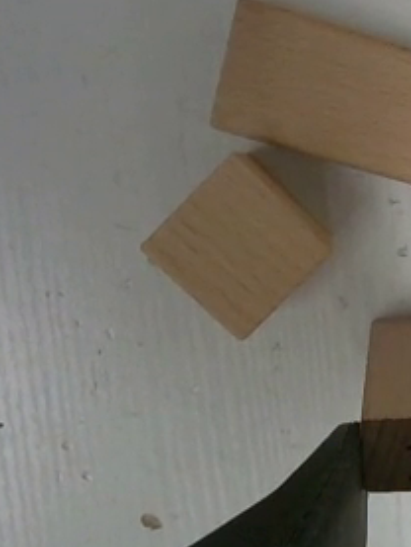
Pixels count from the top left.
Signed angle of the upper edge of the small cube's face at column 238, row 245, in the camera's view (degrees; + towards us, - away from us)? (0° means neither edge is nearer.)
6

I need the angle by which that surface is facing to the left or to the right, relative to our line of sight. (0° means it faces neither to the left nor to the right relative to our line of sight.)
to the left by 6°

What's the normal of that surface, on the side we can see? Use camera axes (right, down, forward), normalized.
[-0.14, 0.14, -0.98]

